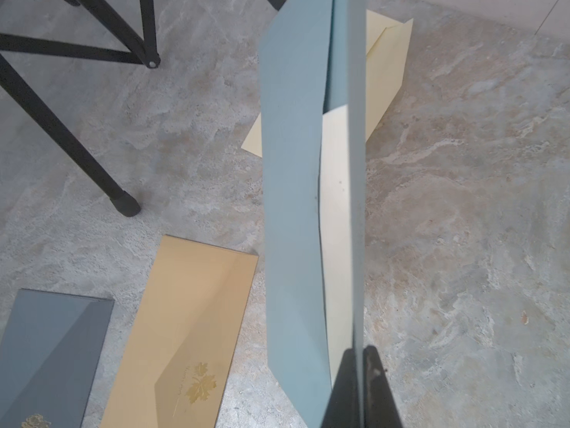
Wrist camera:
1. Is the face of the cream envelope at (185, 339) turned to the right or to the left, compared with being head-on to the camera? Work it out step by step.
Normal (right, down, forward): [-0.31, -0.22, -0.93]
Result: left
